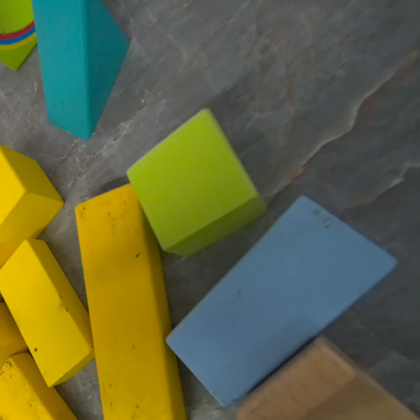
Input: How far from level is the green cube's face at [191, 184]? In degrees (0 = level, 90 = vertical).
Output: 1°.
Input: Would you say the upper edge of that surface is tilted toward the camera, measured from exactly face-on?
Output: No.
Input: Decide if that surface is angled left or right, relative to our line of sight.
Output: Left.
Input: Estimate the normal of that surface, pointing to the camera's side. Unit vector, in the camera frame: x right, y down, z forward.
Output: [-0.22, -0.16, -0.96]
